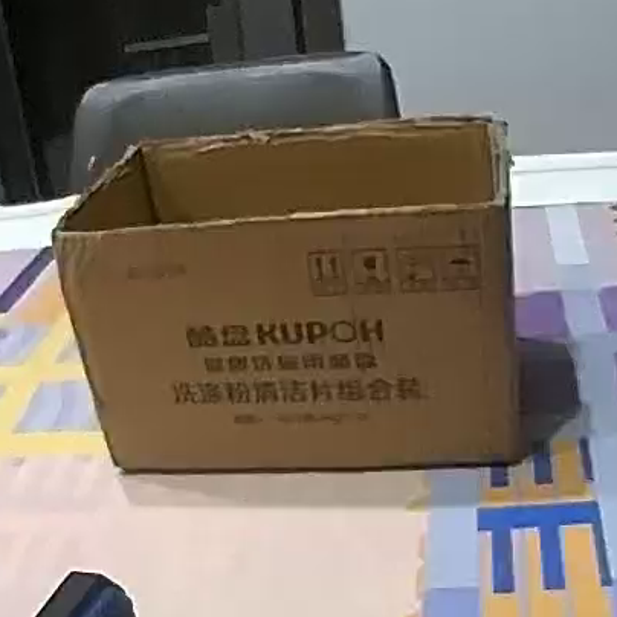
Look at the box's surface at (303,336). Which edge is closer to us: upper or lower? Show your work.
Normal (right, down, forward): x=-0.18, y=0.49, z=-0.86
Result: The upper edge
